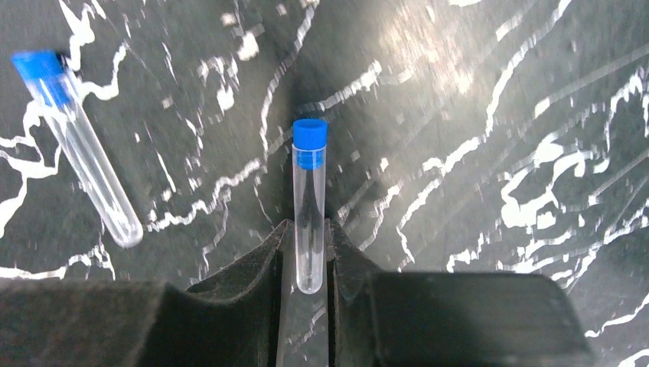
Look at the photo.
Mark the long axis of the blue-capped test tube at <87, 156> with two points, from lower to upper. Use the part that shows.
<134, 244> and <30, 50>
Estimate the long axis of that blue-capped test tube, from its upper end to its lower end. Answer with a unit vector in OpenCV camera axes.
(0.10, 0.85, 0.52)
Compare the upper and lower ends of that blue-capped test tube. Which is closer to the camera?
The upper end
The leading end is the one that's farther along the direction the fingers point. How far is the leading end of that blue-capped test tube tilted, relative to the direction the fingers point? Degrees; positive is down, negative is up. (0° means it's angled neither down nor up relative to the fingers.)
-72
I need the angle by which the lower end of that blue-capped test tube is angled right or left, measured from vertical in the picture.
28 deg right
